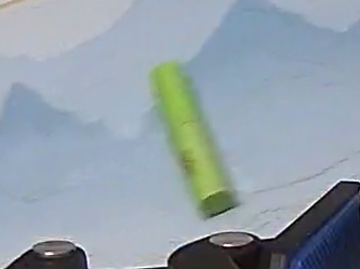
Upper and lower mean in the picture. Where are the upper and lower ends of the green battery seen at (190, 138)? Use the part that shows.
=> (161, 63) and (222, 212)
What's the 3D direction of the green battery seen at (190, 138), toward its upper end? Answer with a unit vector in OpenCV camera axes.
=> x=-0.29, y=-0.73, z=0.62
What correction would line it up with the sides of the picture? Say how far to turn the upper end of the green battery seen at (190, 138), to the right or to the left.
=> Turn it right by 22 degrees
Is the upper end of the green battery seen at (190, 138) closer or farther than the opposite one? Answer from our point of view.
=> Farther
